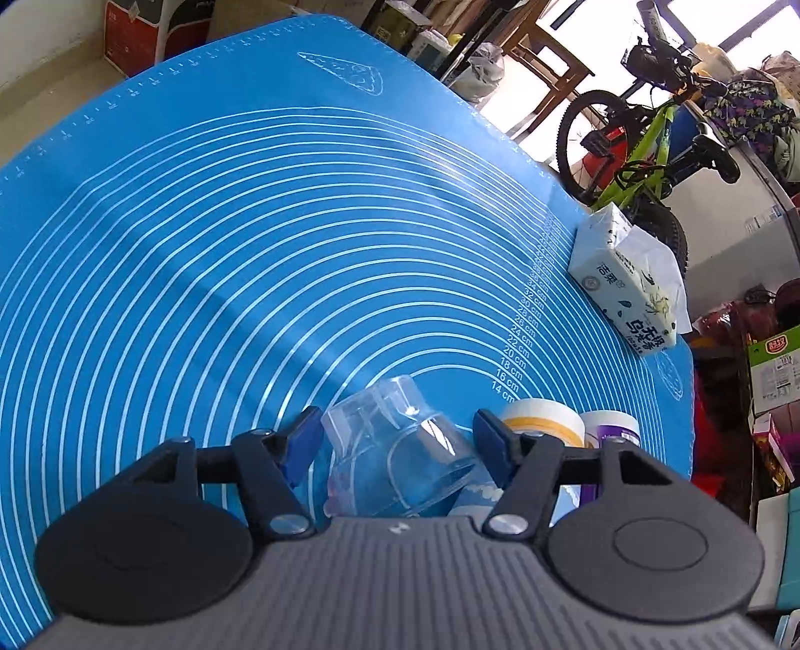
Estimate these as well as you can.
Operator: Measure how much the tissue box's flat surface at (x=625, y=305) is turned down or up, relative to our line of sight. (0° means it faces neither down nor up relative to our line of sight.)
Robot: down by 38 degrees
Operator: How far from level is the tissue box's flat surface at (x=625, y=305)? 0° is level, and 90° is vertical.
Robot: 89 degrees
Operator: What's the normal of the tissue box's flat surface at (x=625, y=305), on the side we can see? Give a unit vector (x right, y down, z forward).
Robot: [-0.47, 0.66, -0.59]
